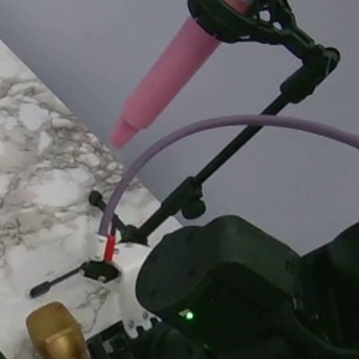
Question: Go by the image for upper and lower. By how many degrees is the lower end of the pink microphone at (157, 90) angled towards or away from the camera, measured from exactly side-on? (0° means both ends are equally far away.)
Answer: Away by 34 degrees.

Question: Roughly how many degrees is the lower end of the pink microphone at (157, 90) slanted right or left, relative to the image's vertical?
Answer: Left by 38 degrees.

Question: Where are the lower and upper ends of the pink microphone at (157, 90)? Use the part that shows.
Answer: (113, 145) and (205, 29)

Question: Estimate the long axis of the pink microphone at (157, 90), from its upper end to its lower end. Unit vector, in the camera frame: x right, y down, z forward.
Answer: [-0.57, 0.56, 0.61]

